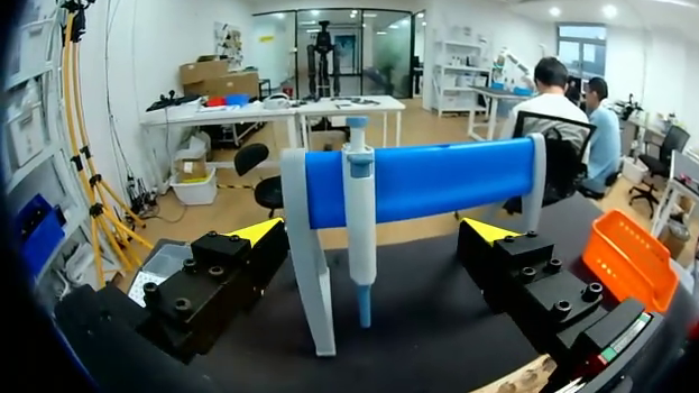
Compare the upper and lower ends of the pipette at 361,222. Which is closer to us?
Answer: Upper
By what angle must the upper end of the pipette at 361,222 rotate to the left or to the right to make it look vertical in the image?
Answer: Turn it 3 degrees right
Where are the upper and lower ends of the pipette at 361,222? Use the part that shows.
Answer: 357,116 and 366,327
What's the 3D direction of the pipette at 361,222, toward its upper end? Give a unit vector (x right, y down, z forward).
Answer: x=-0.04, y=-0.94, z=-0.34
